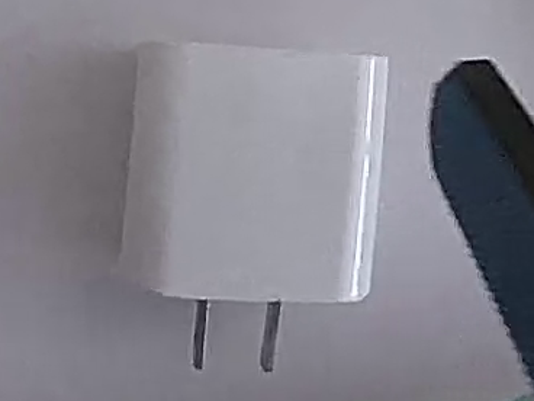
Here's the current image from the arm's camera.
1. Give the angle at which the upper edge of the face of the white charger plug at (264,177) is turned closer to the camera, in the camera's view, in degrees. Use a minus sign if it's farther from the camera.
5
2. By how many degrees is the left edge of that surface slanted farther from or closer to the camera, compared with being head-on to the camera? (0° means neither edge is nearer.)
10° closer to the camera.
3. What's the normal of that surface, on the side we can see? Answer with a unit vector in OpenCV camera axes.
[0.18, 0.12, -0.98]
